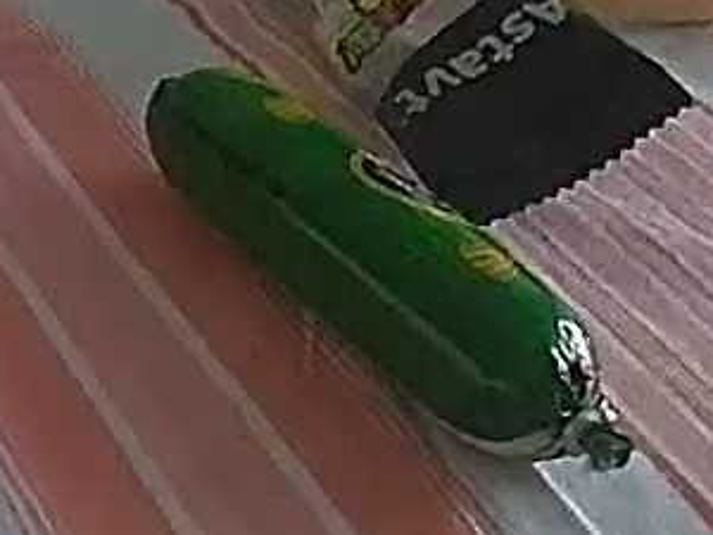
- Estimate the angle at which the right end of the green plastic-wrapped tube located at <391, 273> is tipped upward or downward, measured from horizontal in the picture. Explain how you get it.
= Ends: right <616, 471>; left <156, 88>
Result: 40° downward
